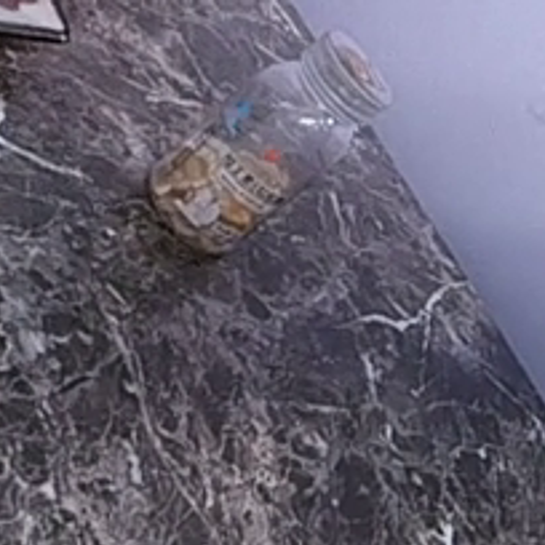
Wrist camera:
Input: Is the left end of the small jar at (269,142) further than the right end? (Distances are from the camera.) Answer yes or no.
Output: yes
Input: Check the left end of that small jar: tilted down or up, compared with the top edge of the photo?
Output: down
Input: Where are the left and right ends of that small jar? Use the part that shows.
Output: (172,229) and (372,62)
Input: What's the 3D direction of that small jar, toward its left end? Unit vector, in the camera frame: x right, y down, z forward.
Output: x=-0.73, y=0.61, z=0.31
